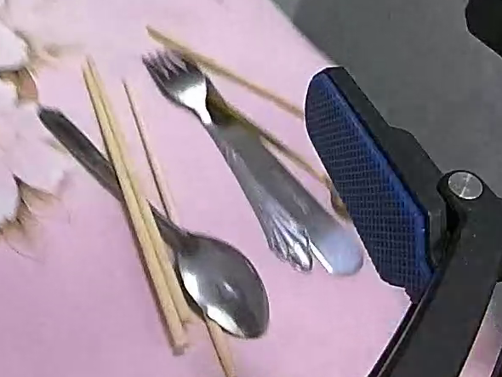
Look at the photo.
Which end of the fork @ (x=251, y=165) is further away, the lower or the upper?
upper
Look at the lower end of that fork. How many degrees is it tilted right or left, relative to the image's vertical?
38° right
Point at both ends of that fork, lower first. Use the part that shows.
(x=342, y=282) and (x=159, y=45)
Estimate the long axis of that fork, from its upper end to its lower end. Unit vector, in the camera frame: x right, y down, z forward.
[0.55, 0.75, -0.36]
